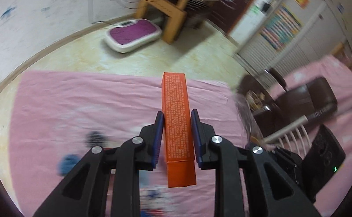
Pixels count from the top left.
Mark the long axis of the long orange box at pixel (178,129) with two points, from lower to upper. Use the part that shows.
(184,186) and (173,71)

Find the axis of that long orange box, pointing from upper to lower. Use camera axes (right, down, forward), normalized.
x=0.08, y=0.91, z=-0.41

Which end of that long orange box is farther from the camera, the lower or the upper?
The upper end

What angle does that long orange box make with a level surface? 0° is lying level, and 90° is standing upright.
0 degrees

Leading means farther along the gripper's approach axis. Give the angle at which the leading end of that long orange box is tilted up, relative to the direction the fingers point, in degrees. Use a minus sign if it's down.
39

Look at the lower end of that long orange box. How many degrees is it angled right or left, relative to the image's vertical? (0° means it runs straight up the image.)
Right by 6 degrees

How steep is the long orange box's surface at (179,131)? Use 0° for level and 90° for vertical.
17 degrees

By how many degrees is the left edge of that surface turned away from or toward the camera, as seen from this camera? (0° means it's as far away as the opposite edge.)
Toward the camera by 8 degrees

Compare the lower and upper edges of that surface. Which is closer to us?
The lower edge

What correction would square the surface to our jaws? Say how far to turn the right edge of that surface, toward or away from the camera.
Turn it toward the camera by 6 degrees

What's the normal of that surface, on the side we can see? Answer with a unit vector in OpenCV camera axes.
x=0.11, y=-0.42, z=-0.90

